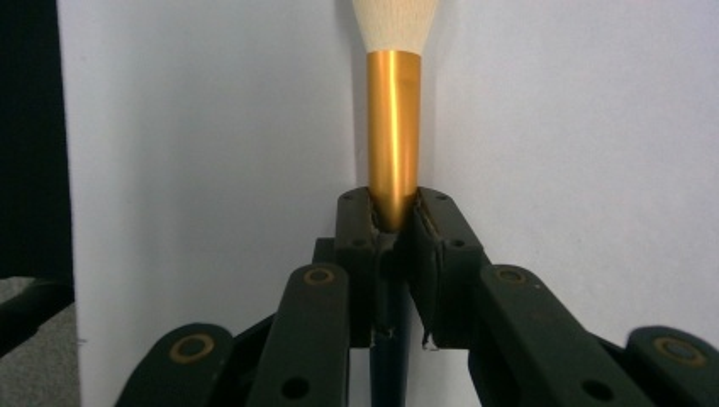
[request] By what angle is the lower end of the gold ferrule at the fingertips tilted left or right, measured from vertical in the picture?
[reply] 0°
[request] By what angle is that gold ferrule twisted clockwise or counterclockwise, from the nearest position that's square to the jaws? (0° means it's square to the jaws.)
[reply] Counterclockwise by 2°
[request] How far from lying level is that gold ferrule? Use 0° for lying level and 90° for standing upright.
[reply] 5°
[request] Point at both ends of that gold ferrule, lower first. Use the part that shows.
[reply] column 393, row 231 and column 392, row 51
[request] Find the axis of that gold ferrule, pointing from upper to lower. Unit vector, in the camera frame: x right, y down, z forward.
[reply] x=0.02, y=0.98, z=0.21
